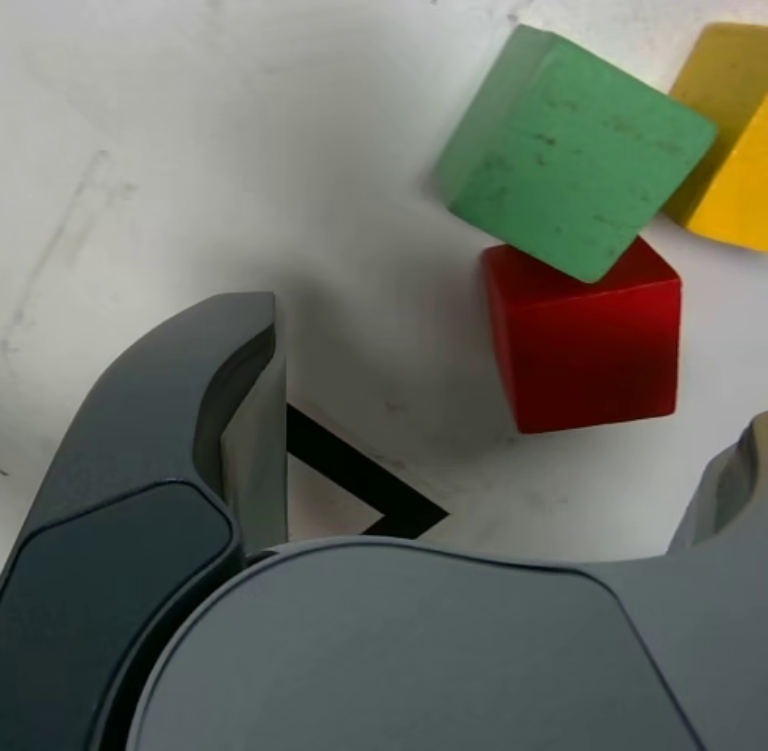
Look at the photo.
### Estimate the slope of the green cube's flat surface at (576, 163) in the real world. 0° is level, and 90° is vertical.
2 degrees

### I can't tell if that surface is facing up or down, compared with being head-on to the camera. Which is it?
down

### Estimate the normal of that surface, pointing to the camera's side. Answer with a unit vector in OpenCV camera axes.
(-0.01, 0.54, -0.84)

